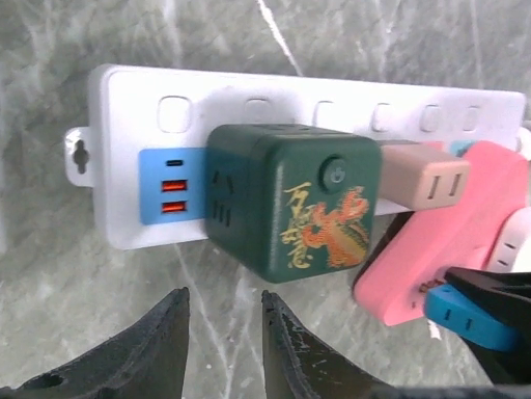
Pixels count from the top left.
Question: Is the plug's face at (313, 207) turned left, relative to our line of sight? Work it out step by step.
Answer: Normal (right, down, forward): x=0.53, y=0.20, z=-0.82
Result: no

